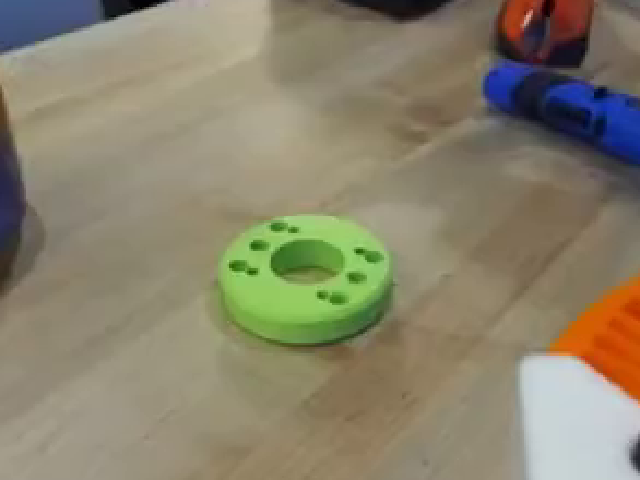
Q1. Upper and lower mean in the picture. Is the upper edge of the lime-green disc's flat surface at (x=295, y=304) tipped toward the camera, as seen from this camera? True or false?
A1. False.

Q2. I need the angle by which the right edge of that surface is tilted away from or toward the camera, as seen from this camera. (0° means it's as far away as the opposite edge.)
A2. 4 deg toward the camera.

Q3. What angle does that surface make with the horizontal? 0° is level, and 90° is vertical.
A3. 1 deg.

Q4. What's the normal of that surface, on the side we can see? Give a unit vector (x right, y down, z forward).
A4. (-0.02, -0.79, -0.61)

